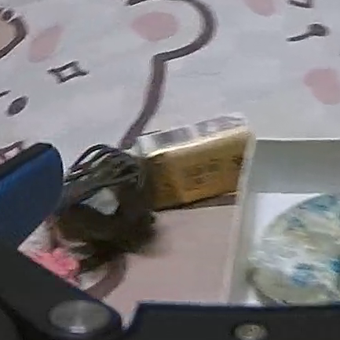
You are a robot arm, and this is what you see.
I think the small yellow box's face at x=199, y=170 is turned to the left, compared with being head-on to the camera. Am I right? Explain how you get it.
Normal (right, down, forward): [0.24, 0.63, -0.74]
Result: No
